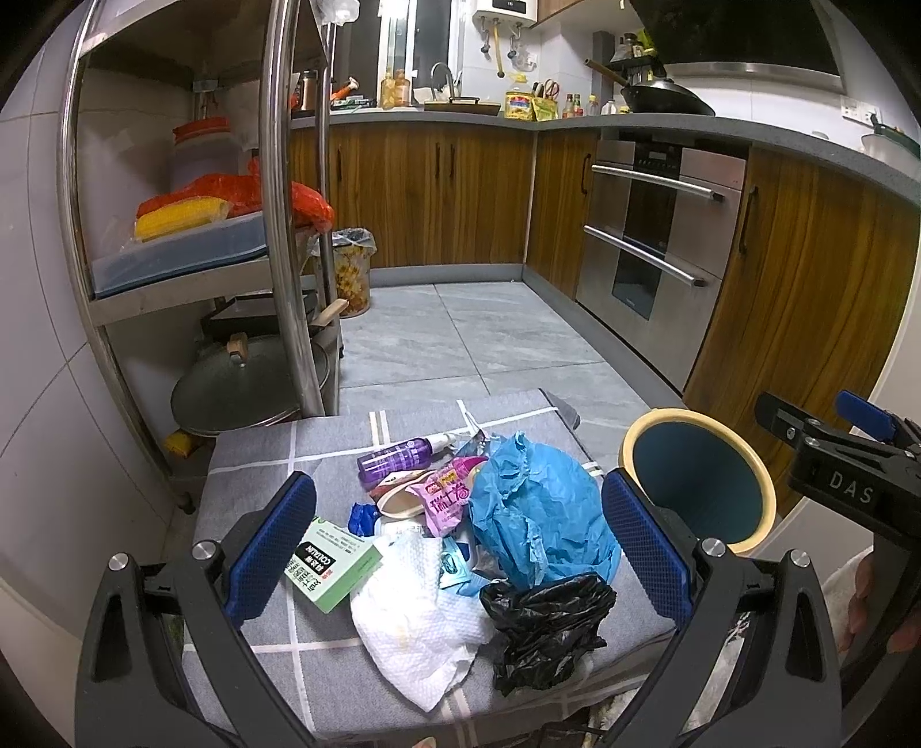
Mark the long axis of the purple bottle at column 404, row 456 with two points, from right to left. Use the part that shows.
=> column 452, row 438 and column 357, row 473
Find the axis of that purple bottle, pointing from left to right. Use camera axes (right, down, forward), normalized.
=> [0.82, -0.24, 0.51]
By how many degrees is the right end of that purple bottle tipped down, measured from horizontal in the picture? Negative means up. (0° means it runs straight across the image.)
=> -20
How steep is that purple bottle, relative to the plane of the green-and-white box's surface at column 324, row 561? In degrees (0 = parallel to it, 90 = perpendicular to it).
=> 12 deg.
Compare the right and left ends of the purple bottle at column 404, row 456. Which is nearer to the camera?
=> Left.
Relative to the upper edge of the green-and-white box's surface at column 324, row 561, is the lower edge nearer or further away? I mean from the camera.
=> Nearer.
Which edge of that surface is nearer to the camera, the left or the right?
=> Right.
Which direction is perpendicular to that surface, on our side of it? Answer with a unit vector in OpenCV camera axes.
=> [-0.22, -0.86, -0.45]
